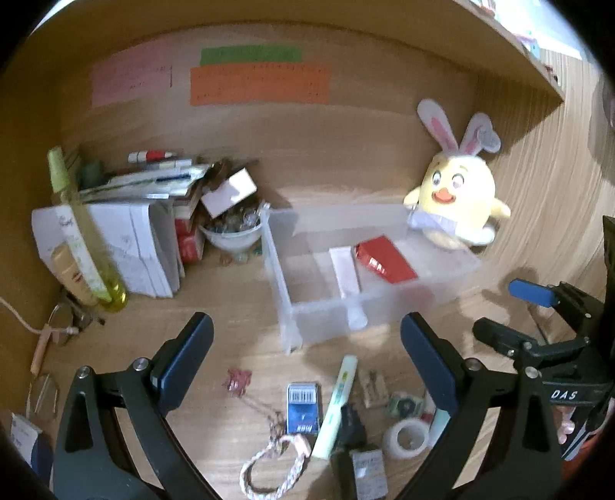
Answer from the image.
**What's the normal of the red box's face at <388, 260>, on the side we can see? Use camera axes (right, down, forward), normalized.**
(0.14, -0.60, -0.79)

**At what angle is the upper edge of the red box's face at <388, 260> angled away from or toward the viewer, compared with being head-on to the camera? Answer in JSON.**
{"direction": "away", "degrees": 38}

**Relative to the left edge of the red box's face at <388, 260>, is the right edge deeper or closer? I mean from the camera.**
Deeper.

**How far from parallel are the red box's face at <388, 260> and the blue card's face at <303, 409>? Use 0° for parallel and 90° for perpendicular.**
16°.

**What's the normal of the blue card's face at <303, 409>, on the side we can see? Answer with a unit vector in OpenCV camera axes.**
(0.07, -0.80, -0.60)

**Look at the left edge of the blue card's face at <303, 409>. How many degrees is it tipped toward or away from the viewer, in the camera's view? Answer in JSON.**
{"direction": "toward", "degrees": 3}

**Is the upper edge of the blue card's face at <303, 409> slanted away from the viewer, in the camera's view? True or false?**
True.

